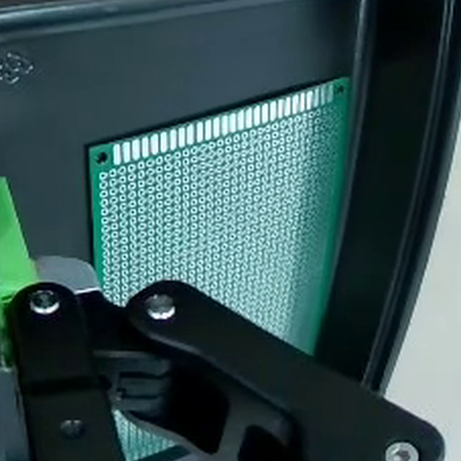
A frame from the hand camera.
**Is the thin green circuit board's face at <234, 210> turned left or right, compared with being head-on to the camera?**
Right.

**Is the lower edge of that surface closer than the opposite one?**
No.

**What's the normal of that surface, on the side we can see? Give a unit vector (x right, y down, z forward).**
x=0.49, y=0.51, z=-0.71

